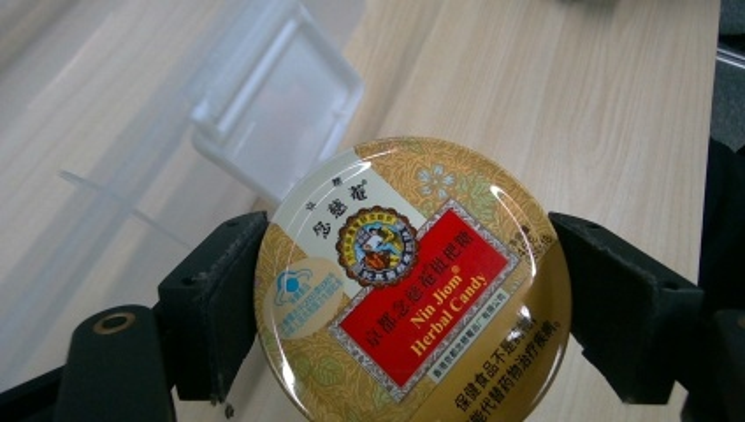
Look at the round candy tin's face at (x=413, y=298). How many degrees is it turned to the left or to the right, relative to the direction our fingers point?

1 degree to the right.

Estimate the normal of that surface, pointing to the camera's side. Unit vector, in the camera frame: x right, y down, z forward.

(0.02, -0.21, -0.98)

